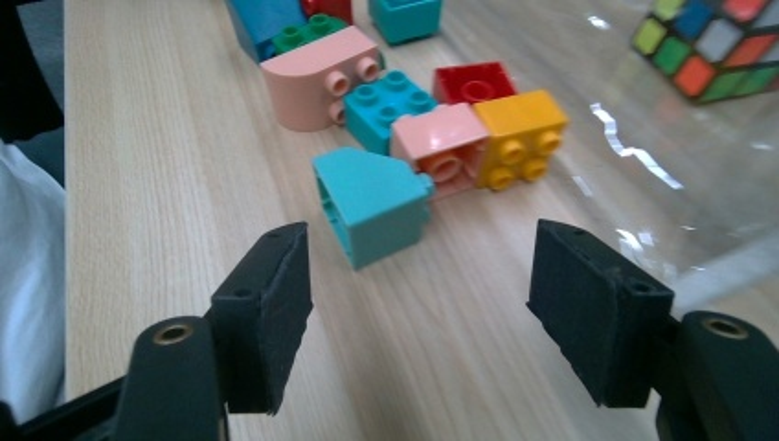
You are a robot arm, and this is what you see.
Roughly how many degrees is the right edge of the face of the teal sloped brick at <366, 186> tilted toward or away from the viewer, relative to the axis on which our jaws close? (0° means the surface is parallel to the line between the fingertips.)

1 deg toward

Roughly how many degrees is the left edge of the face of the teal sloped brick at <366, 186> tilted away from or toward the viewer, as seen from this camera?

3 deg away

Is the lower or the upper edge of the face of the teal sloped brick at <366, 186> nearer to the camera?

lower

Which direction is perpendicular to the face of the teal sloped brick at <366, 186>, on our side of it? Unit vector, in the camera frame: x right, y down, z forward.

x=0.00, y=-0.51, z=-0.86

